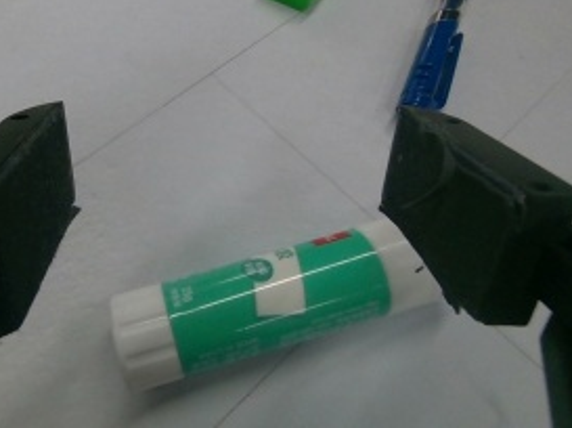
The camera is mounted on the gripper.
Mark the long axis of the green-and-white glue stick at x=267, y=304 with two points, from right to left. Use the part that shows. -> x=425, y=256 and x=116, y=350
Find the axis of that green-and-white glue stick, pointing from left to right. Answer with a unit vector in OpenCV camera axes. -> (0.93, -0.27, 0.27)
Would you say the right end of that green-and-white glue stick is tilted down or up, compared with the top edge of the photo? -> Up
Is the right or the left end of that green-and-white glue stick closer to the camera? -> Left
